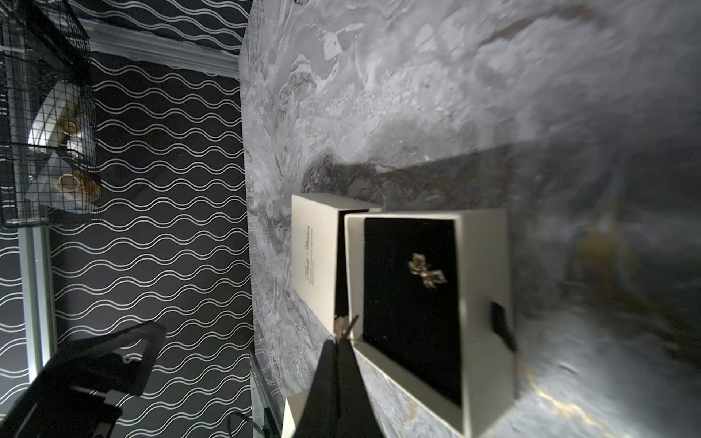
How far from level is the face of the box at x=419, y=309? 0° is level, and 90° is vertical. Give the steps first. Normal (right, down, forward): x=-0.84, y=0.06, z=-0.54
Up: x=-0.84, y=0.07, z=-0.54
Result: 0 deg.
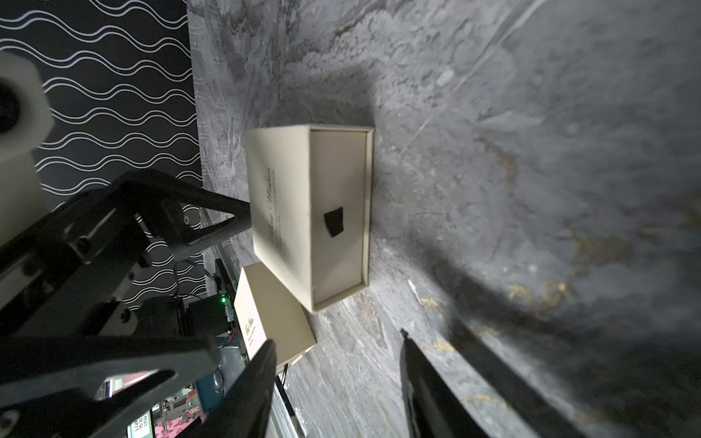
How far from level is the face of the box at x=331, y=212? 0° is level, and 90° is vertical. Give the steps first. Normal (right, down, forward): x=0.67, y=0.25, z=-0.70
Up: x=-0.77, y=0.17, z=-0.62
Result: 87 deg.
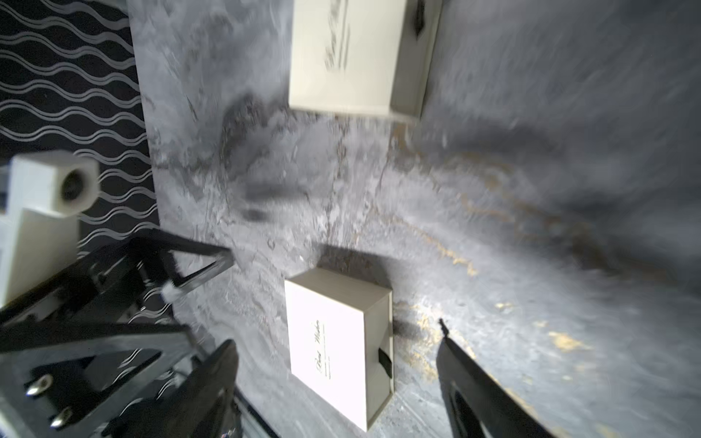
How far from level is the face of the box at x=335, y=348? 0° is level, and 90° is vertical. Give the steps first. Normal (right, down, forward): x=-0.62, y=0.13, z=-0.77
Up: x=-0.62, y=0.15, z=-0.77
Result: 1 deg.
